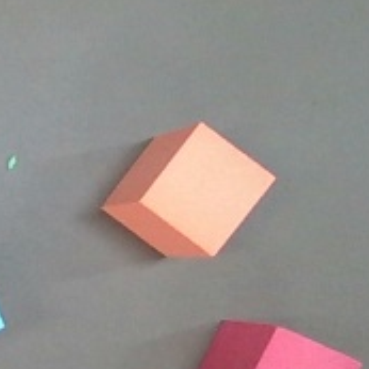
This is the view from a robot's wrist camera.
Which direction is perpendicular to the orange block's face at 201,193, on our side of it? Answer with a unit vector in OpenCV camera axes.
x=0.46, y=-0.07, z=-0.88
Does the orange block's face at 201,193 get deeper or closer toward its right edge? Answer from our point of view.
deeper
